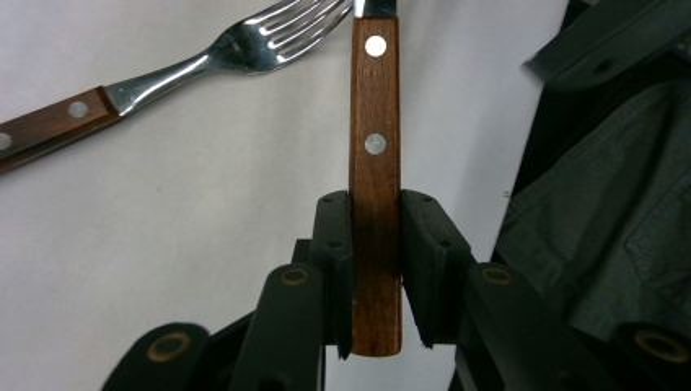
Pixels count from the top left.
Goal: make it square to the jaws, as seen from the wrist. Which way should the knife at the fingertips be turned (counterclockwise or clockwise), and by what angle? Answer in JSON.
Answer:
{"turn": "none", "degrees": 0}
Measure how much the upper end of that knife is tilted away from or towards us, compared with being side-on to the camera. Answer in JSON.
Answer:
{"direction": "away", "degrees": 5}
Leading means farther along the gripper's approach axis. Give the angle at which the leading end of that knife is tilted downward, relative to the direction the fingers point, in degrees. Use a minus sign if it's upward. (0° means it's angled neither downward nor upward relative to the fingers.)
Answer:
-71
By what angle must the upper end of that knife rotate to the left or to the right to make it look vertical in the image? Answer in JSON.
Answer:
{"turn": "right", "degrees": 1}
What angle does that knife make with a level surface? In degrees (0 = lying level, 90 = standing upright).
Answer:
0 degrees
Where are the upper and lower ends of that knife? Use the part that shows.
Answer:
(x=374, y=1) and (x=378, y=356)
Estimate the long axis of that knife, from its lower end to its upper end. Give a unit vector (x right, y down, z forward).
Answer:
(-0.01, -1.00, 0.03)
